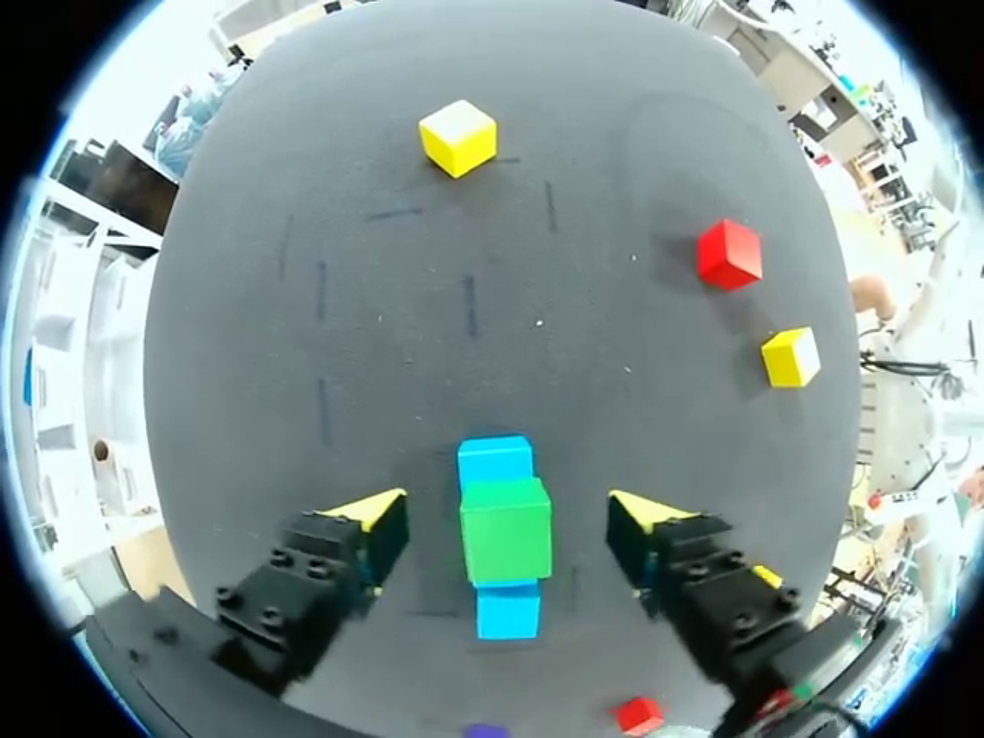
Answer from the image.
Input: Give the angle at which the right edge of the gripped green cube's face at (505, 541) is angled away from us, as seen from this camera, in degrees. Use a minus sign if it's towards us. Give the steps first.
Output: Normal (right, down, forward): x=0.00, y=-0.06, z=-1.00
Result: 3
